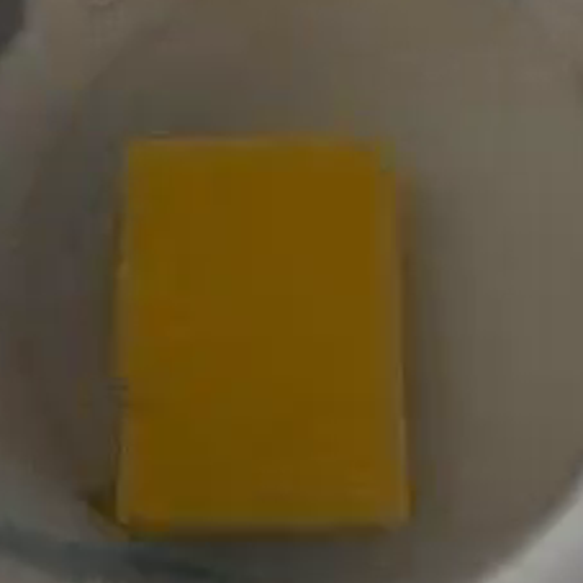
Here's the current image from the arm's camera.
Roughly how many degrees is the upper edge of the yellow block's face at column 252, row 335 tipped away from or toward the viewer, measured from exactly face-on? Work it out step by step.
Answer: Normal (right, down, forward): (-0.04, -0.19, -0.98)
Result: Away from the viewer by 10°
